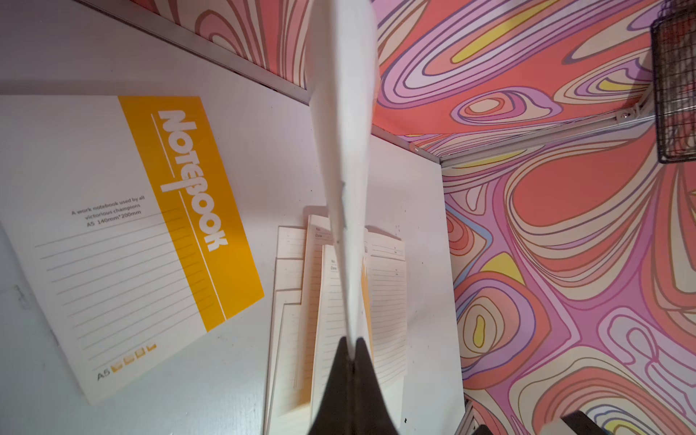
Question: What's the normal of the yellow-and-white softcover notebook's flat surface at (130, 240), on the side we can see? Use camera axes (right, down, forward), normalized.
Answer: (0.74, -0.10, -0.67)

